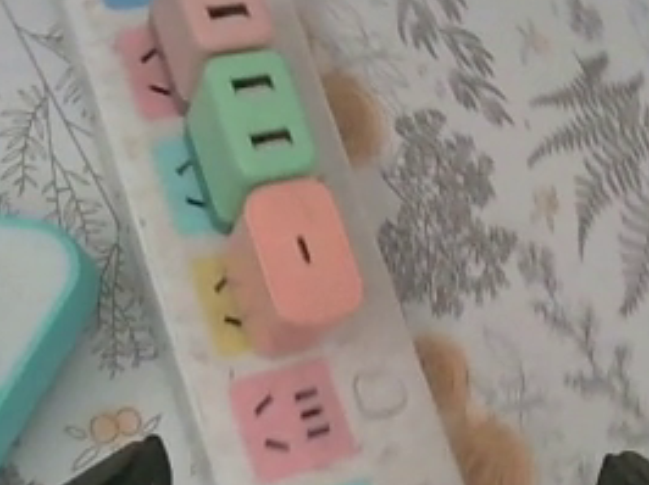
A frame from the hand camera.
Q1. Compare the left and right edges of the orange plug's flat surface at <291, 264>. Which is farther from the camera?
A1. right

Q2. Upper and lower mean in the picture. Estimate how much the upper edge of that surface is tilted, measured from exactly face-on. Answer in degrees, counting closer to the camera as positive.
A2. -19

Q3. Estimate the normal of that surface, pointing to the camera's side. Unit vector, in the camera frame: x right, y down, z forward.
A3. [0.27, -0.34, -0.90]

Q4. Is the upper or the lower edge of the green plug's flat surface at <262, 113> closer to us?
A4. lower

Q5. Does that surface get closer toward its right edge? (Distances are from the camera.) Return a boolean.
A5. false

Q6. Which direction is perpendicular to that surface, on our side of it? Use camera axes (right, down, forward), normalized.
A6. [0.28, -0.36, -0.89]

